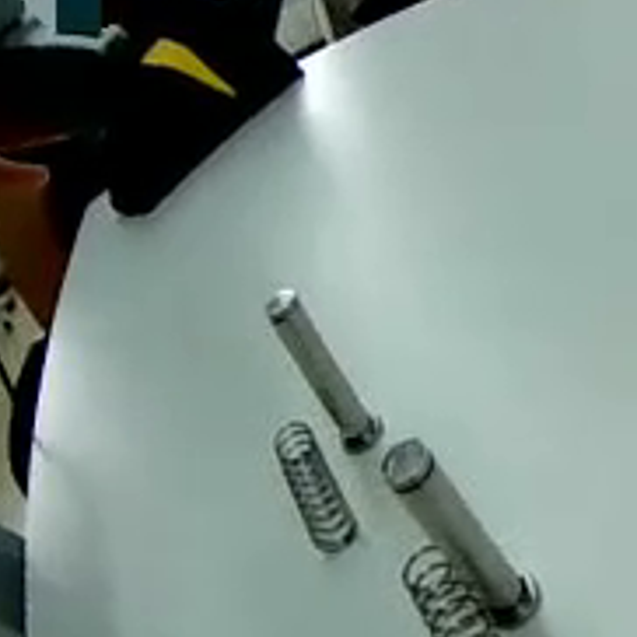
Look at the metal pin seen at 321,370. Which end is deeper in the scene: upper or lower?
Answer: lower
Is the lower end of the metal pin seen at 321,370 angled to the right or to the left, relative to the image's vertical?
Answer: right
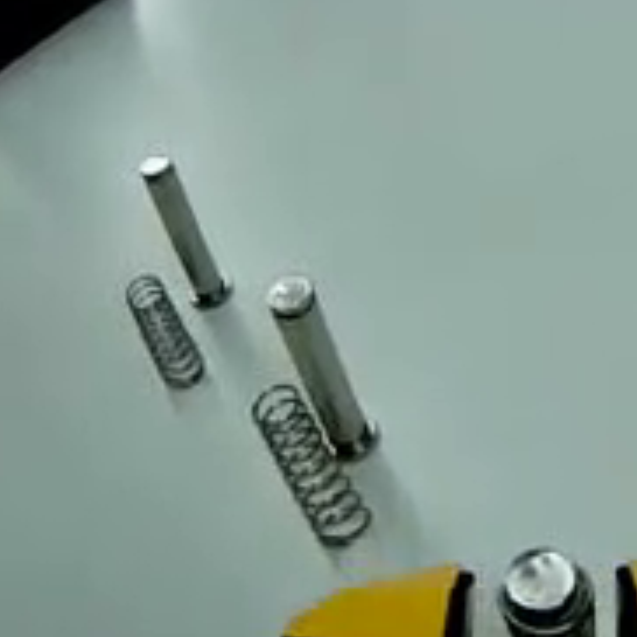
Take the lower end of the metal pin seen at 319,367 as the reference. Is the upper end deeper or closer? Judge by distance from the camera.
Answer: closer
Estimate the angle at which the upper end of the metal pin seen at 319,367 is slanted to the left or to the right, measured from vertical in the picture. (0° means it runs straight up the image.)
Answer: left by 24°
